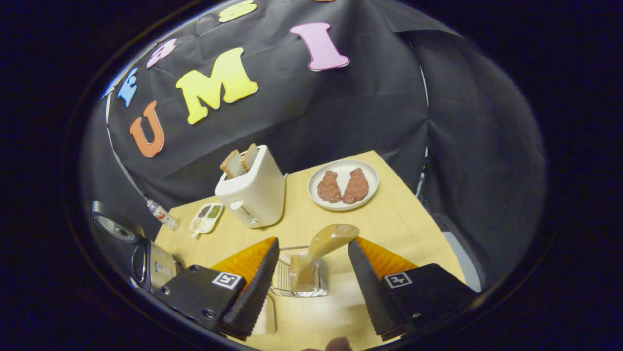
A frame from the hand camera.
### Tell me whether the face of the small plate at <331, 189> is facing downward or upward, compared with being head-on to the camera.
Upward.

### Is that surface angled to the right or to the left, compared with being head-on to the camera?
To the left.

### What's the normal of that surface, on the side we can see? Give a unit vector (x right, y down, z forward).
(-0.40, -0.70, -0.59)

